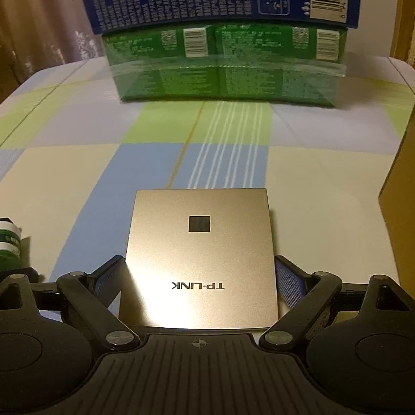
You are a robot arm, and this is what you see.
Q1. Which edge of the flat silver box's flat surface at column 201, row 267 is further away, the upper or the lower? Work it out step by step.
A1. Normal (right, down, forward): (-0.04, -0.51, -0.86)
Result: The upper edge

